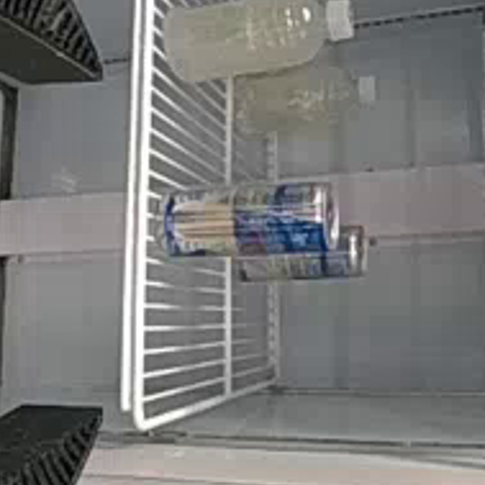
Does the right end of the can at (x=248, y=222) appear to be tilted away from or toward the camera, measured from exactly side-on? Toward
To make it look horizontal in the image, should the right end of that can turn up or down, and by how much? Turn it down by 3 deg
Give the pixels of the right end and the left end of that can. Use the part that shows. (x=337, y=217) and (x=157, y=227)
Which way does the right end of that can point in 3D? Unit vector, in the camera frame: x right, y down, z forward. x=0.96, y=-0.05, z=-0.28
